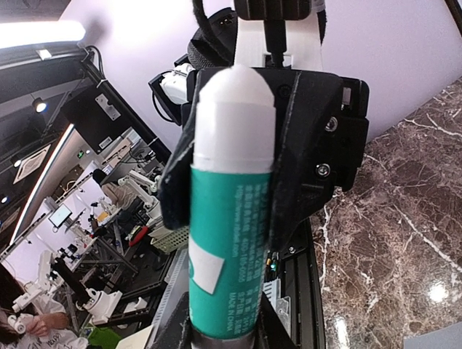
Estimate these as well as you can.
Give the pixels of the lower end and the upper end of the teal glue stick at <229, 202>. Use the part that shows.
<223, 339> and <233, 65>
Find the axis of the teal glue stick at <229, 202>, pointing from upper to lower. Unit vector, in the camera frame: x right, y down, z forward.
(-0.03, 0.97, 0.23)
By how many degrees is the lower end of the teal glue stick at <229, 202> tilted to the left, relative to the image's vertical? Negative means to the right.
2
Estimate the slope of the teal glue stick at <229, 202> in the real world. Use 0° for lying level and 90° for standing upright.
49°
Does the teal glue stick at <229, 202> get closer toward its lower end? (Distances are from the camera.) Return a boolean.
false
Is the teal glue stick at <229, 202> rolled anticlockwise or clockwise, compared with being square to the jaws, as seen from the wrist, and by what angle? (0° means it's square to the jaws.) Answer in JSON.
{"direction": "clockwise", "degrees": 2}
